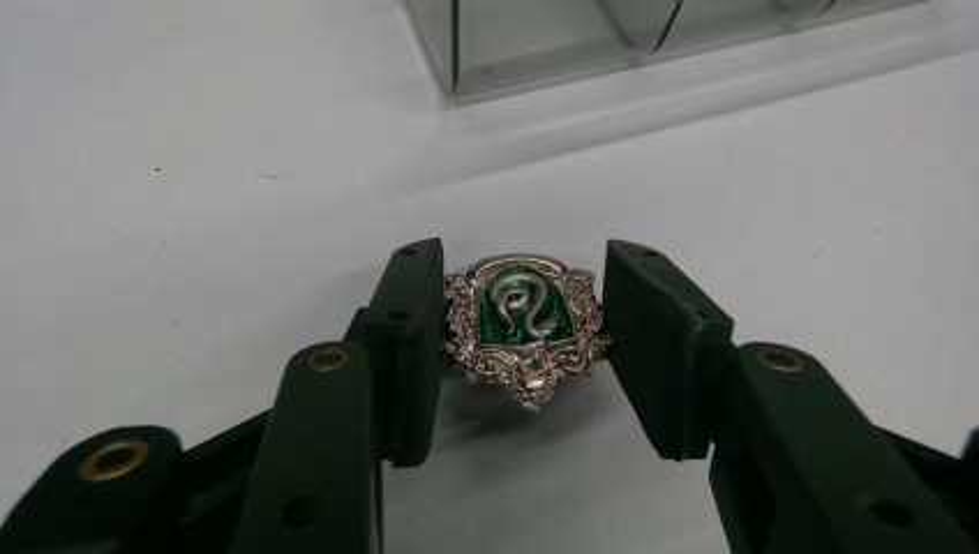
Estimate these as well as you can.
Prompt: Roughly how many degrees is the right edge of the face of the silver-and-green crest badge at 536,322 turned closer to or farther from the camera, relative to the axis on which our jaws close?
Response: farther by 4 degrees

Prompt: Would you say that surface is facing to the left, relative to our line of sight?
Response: no

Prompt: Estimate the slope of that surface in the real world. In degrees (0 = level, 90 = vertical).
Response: 2 degrees

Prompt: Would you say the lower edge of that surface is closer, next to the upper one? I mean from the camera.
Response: yes

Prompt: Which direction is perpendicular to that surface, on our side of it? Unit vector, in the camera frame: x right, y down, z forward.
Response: [0.08, -0.43, -0.90]

